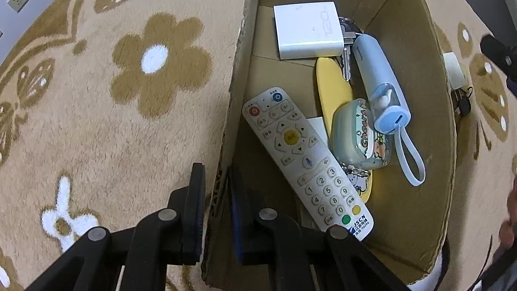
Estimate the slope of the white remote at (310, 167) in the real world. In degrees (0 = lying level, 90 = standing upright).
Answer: 0 degrees
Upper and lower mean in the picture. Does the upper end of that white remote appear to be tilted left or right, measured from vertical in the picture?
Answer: Left
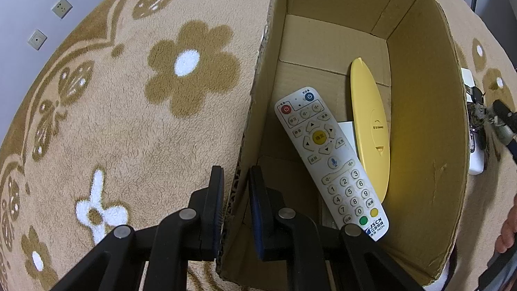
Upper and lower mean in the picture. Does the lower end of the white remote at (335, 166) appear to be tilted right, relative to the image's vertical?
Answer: Yep
